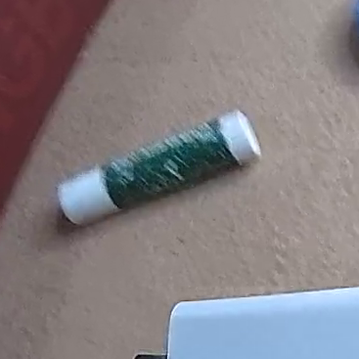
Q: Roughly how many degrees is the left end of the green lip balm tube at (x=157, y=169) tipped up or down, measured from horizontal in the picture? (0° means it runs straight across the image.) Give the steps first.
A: Ends: left (x=60, y=208); right (x=254, y=132)
Result: down by 21°
